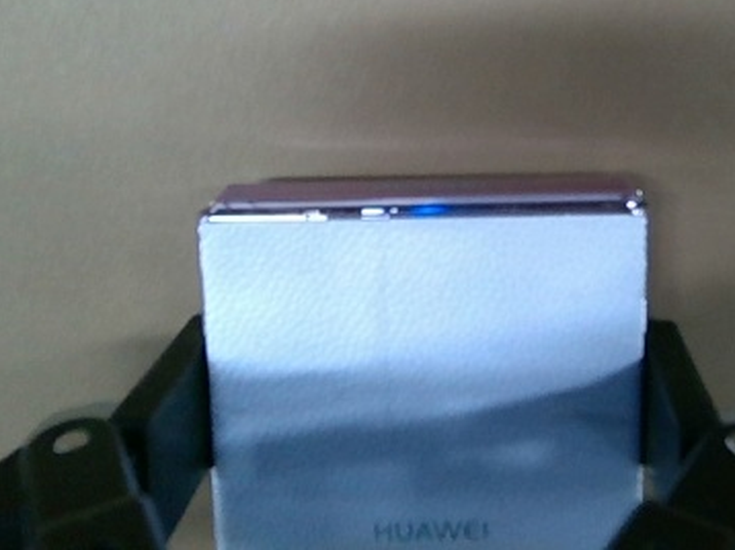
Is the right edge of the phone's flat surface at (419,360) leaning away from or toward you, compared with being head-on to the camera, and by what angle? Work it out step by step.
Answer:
Normal (right, down, forward): x=-0.11, y=0.34, z=-0.93
Result: 3° toward me
